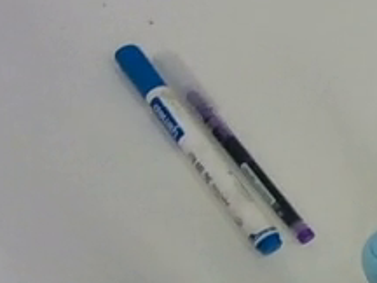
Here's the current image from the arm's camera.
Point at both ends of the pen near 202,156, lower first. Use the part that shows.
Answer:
273,251 and 121,48
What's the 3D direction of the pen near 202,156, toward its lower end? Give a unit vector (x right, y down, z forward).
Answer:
(0.49, 0.74, -0.45)
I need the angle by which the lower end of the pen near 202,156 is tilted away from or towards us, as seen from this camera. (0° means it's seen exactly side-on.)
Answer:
26° towards
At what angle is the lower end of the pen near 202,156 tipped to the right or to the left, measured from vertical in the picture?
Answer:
37° right
